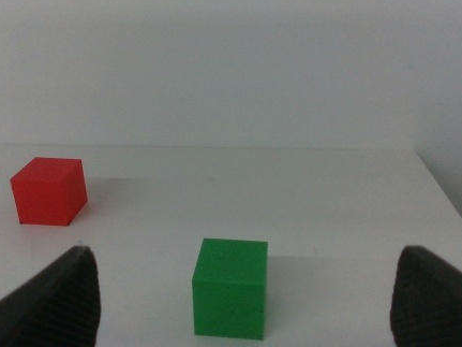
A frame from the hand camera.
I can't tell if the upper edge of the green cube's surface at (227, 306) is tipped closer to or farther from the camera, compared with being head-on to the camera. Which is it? closer
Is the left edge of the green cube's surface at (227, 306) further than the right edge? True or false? true
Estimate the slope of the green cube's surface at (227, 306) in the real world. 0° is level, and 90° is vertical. 89 degrees
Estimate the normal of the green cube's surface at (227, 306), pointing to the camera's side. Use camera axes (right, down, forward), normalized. [-0.12, 0.45, -0.88]
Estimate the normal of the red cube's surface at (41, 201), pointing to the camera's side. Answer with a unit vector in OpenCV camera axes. [-0.16, 0.38, -0.91]
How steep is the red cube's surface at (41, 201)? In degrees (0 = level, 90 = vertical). 85 degrees
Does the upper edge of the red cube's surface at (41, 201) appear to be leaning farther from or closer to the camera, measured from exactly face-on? closer
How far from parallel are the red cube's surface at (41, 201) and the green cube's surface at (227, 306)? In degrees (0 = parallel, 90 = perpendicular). 5 degrees
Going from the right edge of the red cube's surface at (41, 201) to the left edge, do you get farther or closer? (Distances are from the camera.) farther
